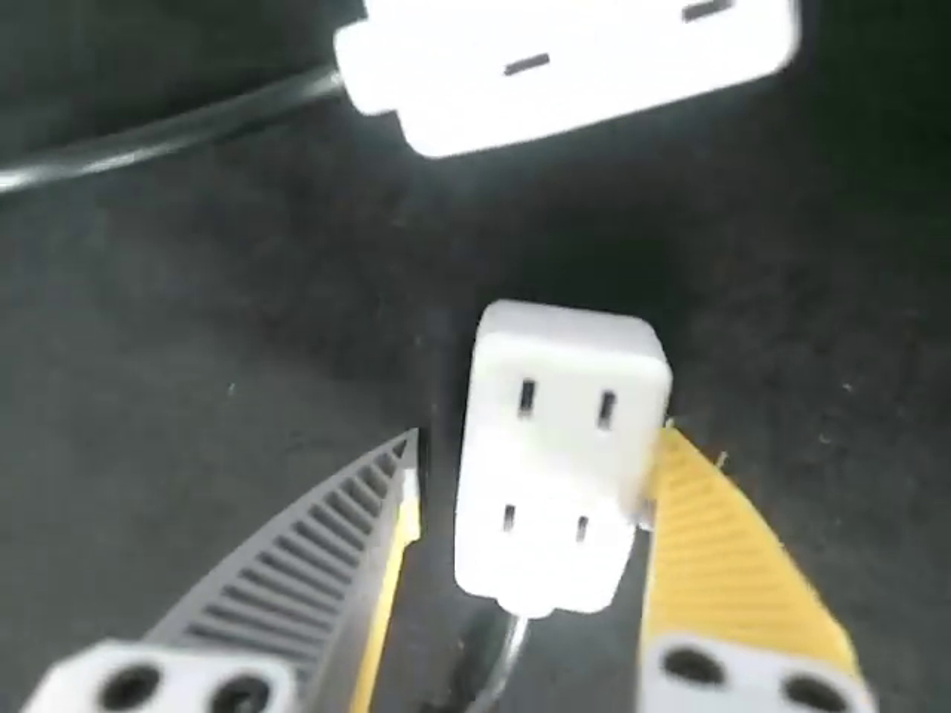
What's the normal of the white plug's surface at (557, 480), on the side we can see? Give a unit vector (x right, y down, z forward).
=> [-0.12, 0.45, -0.89]
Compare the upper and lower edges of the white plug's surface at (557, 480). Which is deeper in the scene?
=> Lower
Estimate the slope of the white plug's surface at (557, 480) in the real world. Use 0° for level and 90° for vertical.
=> 3°
